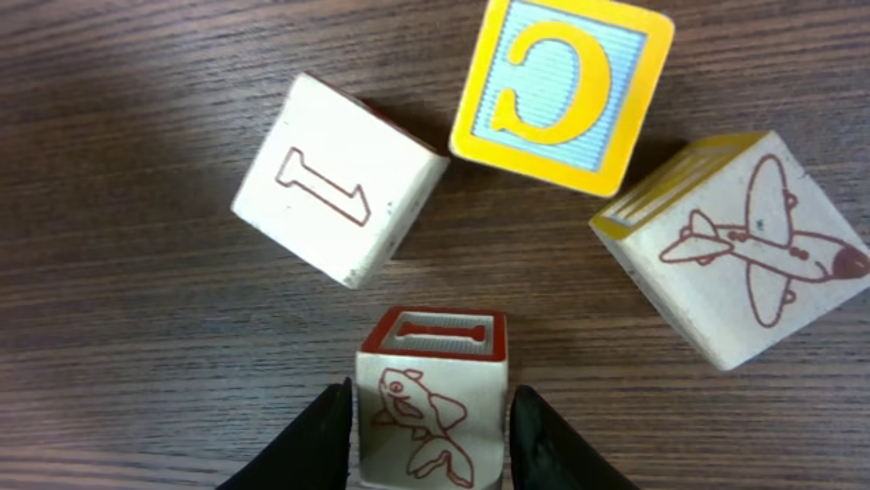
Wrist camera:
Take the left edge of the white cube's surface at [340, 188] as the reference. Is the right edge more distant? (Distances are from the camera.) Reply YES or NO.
NO
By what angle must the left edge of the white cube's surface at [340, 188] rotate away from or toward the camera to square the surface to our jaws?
turn it 8 degrees toward the camera
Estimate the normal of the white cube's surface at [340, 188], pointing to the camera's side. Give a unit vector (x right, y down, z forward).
(-0.14, 0.17, -0.98)
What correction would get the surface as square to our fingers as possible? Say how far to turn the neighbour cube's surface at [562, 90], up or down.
turn it 14 degrees down
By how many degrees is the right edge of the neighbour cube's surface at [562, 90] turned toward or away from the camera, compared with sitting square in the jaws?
9 degrees toward the camera
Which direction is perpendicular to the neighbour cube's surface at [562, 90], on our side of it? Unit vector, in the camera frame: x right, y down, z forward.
(-0.15, 0.17, -0.97)
